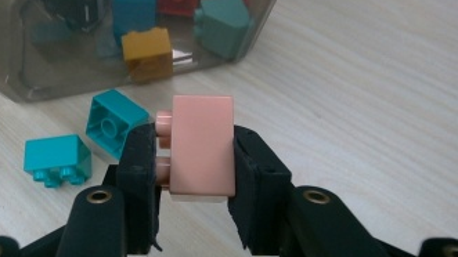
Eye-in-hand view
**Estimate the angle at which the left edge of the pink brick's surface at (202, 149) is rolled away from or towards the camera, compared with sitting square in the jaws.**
4 deg away

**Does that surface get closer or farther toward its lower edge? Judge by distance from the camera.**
closer

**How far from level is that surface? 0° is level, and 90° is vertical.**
4 deg

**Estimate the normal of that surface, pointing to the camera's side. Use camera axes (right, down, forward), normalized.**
x=0.14, y=-0.36, z=-0.92

